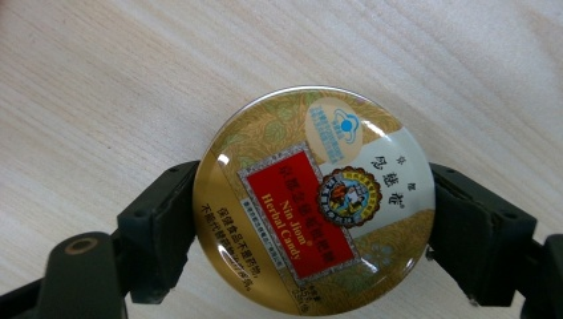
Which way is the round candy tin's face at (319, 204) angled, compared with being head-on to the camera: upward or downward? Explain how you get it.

Normal (right, down, forward): x=-0.03, y=0.19, z=-0.98
Result: Down.

